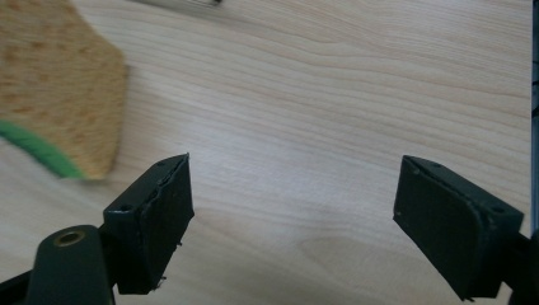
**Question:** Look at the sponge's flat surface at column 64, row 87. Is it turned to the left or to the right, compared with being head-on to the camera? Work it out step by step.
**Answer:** Normal (right, down, forward): [1.00, -0.01, -0.04]
Result: To the right.

